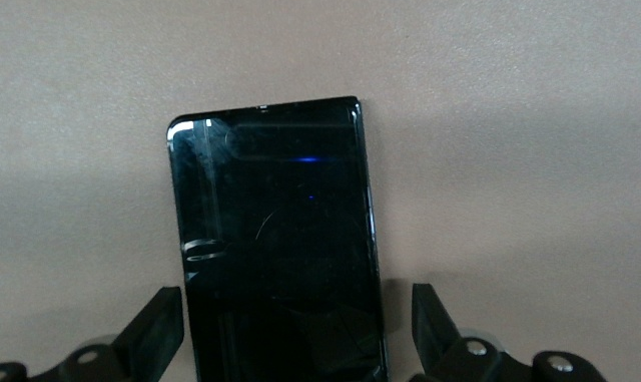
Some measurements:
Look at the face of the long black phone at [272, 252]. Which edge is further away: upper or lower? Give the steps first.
Normal (right, down, forward): (0.01, 0.16, -0.99)
Result: The lower edge
